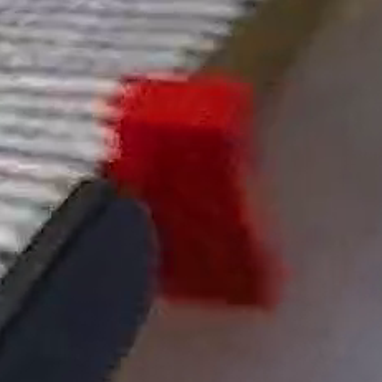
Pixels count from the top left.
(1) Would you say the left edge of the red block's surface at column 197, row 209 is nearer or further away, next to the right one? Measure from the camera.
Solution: further away
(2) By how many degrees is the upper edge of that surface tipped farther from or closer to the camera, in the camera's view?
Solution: closer to the camera by 45 deg
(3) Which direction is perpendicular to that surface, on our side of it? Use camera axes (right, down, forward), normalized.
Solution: x=-0.26, y=0.67, z=-0.70
